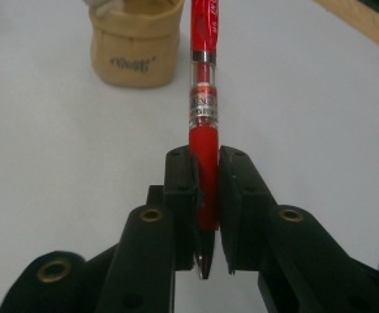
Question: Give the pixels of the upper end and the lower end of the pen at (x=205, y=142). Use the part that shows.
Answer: (x=200, y=0) and (x=209, y=278)

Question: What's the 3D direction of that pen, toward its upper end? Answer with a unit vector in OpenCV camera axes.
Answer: (-0.02, -0.97, 0.22)

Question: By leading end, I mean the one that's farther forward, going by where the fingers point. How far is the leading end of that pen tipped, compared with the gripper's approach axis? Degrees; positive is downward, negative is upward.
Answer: -59

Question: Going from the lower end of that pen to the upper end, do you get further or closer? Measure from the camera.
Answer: further

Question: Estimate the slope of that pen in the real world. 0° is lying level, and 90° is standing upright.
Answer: 17°

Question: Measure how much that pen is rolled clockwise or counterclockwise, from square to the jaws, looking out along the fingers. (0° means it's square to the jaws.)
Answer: CCW by 1°

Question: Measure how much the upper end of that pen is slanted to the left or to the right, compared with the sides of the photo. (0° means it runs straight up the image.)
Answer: left by 2°

